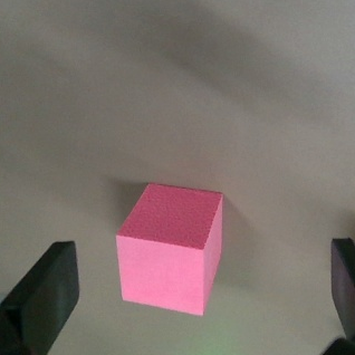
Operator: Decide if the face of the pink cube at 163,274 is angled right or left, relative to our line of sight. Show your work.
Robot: Normal (right, down, forward): [-0.33, 0.48, -0.81]
Result: left
